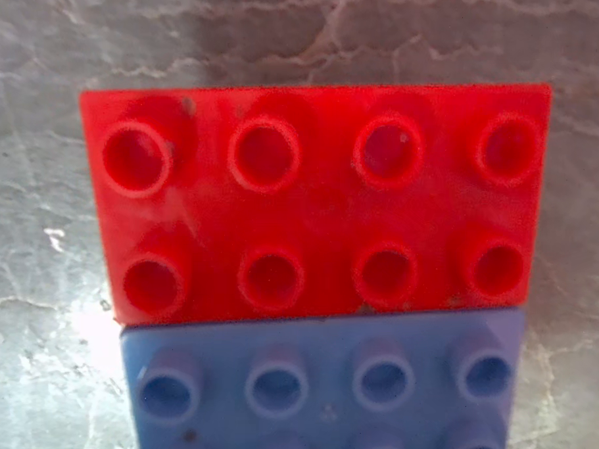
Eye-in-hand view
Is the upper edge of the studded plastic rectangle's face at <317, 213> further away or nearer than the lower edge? Nearer.
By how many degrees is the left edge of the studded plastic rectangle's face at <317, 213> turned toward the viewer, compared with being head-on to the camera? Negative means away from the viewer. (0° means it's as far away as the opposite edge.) 3
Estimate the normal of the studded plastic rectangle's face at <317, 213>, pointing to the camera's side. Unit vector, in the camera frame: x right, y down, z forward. x=0.02, y=0.28, z=-0.96
